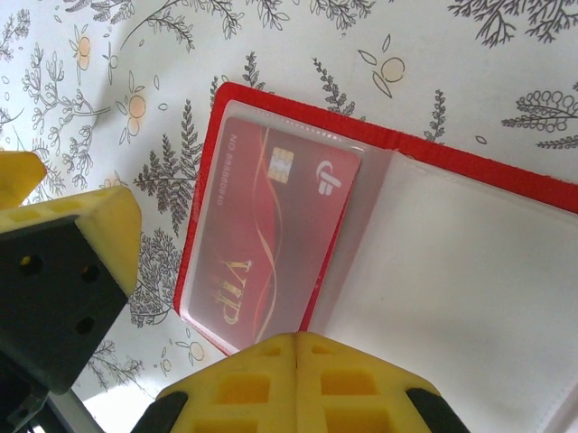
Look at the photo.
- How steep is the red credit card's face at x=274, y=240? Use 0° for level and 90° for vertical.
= 1 deg
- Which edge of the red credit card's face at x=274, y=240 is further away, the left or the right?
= Left
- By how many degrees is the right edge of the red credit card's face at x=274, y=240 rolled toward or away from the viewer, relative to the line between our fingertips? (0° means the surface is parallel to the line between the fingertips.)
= 32 deg toward
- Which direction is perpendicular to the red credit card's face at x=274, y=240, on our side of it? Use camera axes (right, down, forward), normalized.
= x=-0.54, y=0.07, z=-0.84
